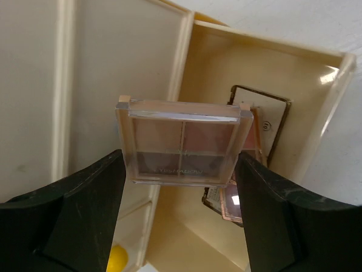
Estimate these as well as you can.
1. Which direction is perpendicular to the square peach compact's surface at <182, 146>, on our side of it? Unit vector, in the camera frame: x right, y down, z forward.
(-0.01, 0.66, -0.75)
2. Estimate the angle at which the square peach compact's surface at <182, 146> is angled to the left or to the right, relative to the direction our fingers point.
2° right.
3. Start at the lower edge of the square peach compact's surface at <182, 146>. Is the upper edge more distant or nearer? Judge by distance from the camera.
Nearer.
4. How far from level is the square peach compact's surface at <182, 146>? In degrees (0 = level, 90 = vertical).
46°.
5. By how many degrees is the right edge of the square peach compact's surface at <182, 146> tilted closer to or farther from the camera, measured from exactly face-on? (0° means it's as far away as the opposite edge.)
0°.
